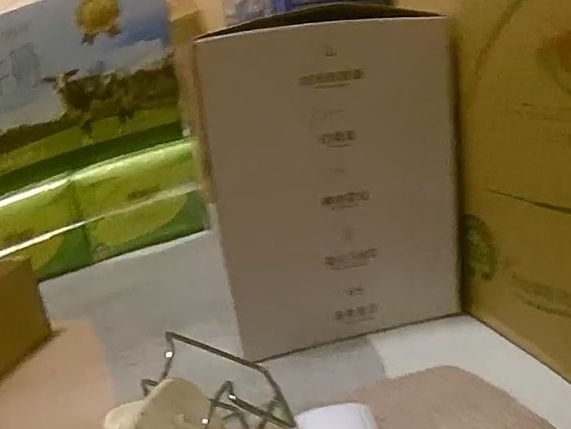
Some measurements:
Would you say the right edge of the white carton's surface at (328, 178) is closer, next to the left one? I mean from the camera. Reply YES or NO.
NO
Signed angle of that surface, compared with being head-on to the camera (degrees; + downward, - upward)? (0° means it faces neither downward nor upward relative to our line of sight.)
9
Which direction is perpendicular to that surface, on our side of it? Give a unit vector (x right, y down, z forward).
[0.19, 0.20, -0.96]
